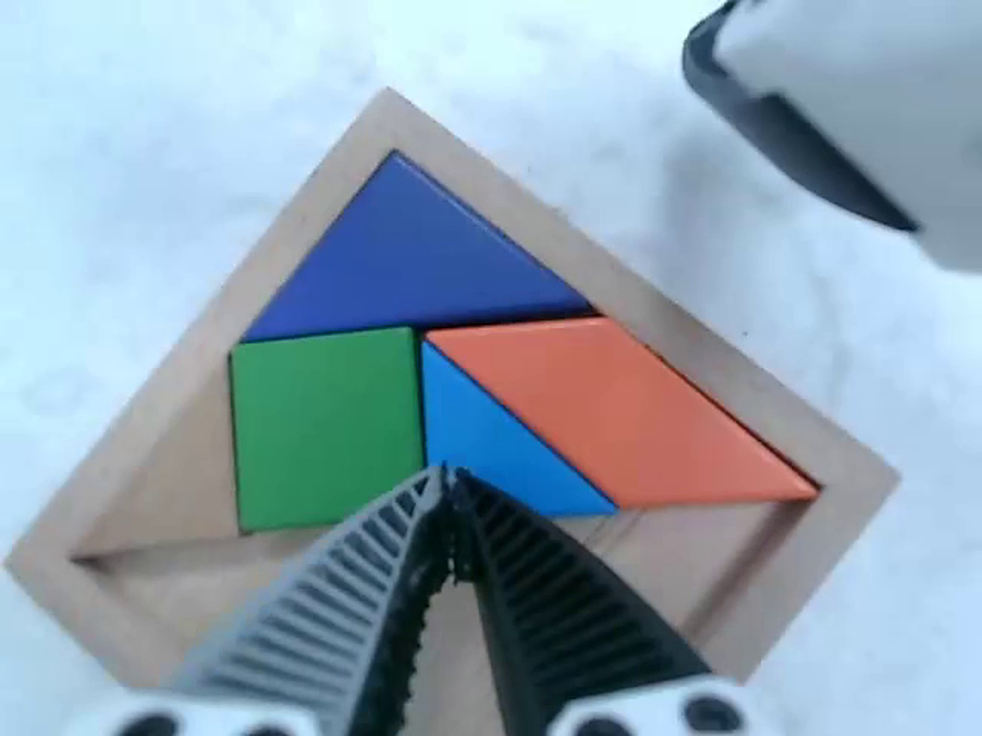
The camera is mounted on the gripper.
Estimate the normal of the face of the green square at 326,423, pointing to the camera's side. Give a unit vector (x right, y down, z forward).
(-0.11, -0.11, -0.99)
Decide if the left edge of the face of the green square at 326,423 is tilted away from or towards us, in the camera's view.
away
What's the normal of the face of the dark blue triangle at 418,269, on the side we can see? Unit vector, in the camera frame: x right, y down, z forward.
(-0.10, -0.10, -0.99)
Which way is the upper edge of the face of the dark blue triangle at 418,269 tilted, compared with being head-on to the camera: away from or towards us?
away
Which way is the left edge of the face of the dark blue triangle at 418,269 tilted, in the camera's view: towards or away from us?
away
